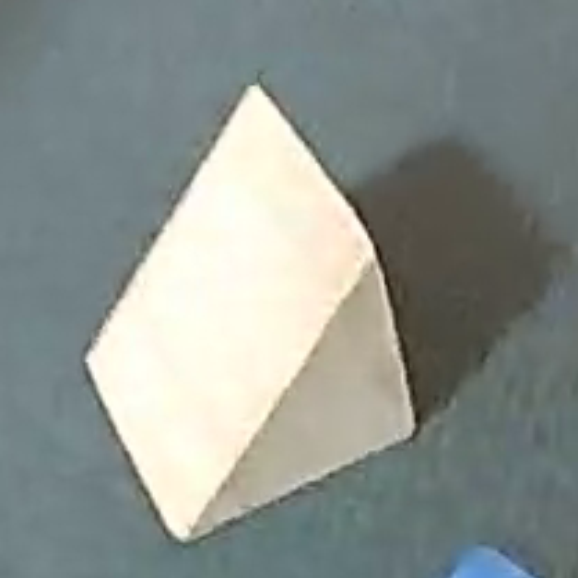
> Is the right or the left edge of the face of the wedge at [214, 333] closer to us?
right
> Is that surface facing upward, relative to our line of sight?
yes
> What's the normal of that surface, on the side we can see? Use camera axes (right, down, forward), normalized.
x=-0.83, y=-0.21, z=-0.51
